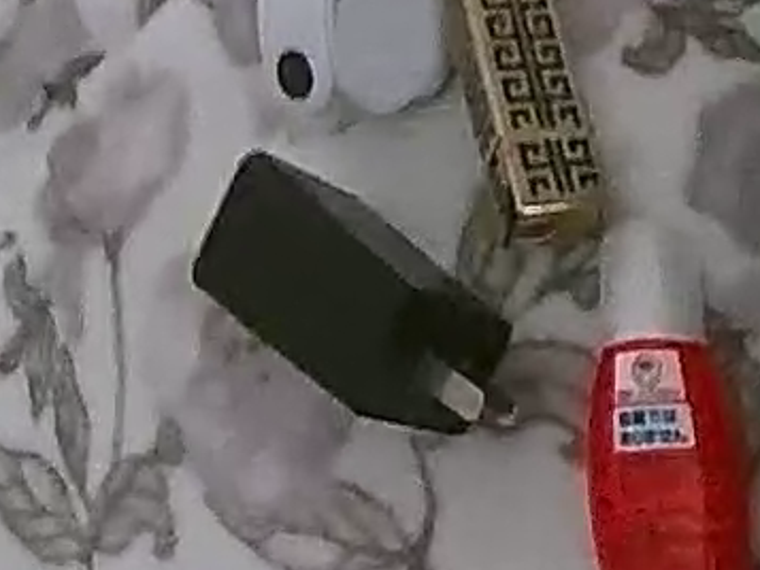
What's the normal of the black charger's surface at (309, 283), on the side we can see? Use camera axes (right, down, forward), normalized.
[-0.54, -0.18, -0.82]
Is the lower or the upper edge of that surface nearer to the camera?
lower
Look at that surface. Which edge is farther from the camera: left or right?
left
